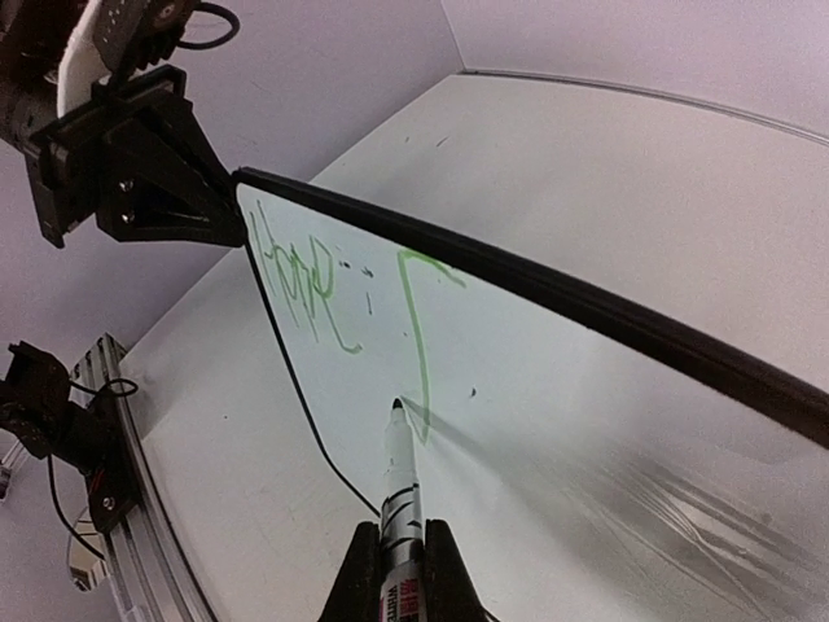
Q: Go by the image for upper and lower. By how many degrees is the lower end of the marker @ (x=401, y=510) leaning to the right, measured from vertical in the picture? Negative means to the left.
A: 1
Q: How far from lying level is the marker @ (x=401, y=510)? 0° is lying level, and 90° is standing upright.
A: 29°
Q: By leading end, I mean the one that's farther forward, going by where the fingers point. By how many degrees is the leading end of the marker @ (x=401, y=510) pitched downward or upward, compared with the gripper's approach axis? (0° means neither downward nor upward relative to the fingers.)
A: 9° downward
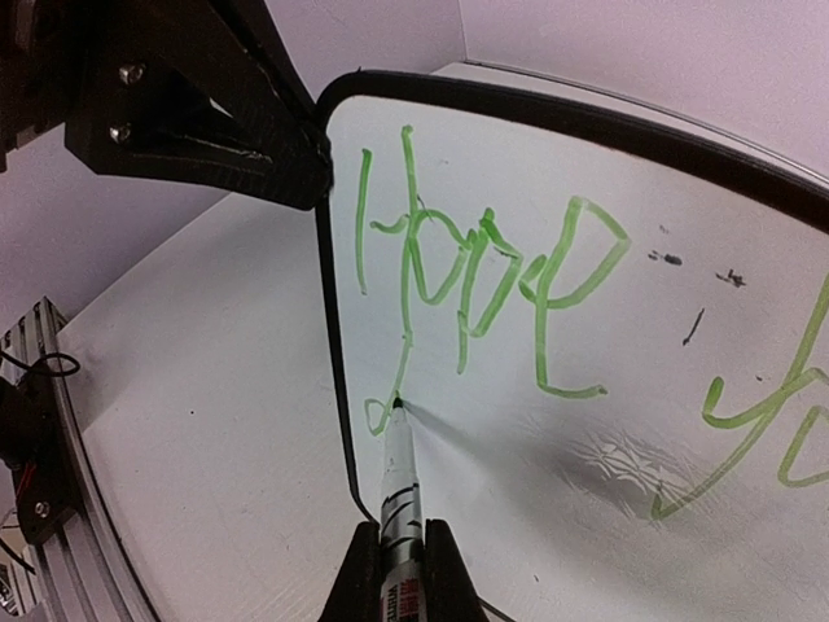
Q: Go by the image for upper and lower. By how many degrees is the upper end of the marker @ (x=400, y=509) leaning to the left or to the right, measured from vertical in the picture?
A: 1° to the left
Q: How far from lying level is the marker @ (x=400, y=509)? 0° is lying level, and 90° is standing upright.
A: 25°
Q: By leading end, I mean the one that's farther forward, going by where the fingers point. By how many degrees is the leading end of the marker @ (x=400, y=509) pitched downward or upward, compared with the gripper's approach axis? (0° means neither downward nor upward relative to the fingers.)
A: 2° downward
